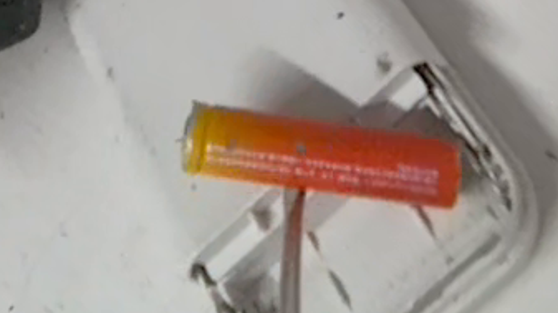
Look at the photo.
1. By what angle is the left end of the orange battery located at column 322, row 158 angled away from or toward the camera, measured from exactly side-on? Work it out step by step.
Ends: left column 184, row 136; right column 461, row 179
Axis, right to left (right, down, forward): (-0.97, -0.14, 0.18)
Result: Away from the camera by 8 deg.
